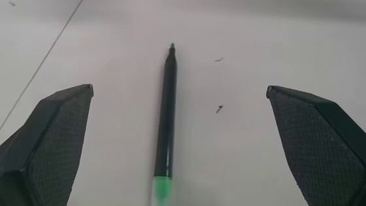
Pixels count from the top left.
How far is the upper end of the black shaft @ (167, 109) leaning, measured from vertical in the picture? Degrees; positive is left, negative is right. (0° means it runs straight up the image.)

-4

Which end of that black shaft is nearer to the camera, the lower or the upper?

The lower end

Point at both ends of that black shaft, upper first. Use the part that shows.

(172, 46) and (163, 176)

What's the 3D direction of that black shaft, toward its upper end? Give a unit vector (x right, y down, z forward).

(0.03, -0.87, 0.50)

